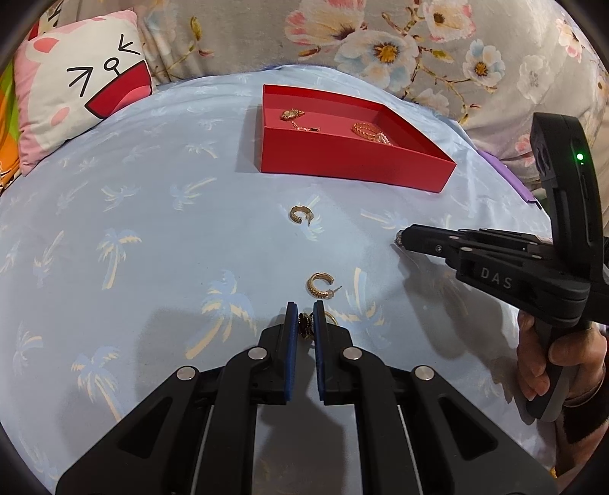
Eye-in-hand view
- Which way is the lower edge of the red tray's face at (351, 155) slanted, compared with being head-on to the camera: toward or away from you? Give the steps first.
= Normal (right, down, forward): (0.15, 0.77, -0.62)
Result: Away.
